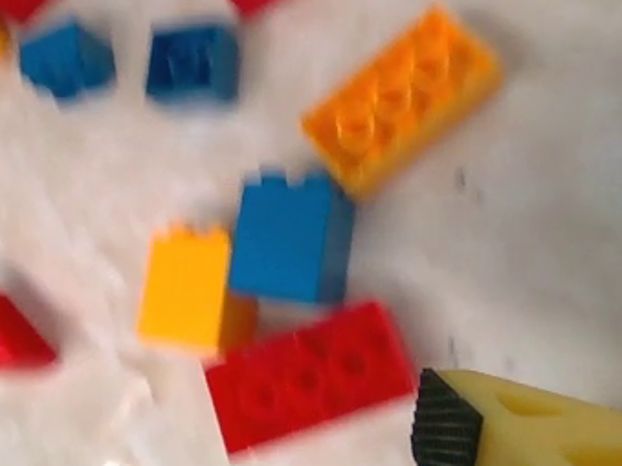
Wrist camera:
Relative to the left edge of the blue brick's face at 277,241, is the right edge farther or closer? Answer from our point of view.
closer
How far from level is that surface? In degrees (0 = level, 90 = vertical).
0 degrees
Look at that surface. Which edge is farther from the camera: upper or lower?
upper
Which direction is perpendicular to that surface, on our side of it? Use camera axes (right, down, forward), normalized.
[-0.31, -0.19, -0.93]
